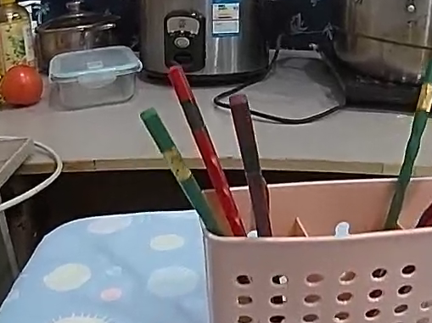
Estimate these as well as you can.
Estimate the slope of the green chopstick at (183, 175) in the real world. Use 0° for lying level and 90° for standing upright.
64 degrees
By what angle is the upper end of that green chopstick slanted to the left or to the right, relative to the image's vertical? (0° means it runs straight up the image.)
To the left by 30 degrees
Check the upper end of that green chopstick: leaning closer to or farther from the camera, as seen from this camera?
Closer to the camera
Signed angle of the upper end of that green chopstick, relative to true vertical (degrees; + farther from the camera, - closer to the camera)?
-17
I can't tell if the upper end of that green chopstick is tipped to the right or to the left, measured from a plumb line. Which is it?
To the left
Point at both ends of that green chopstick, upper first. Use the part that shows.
(145, 110) and (221, 241)
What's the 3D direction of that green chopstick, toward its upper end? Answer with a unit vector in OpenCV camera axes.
(-0.35, -0.70, -0.63)
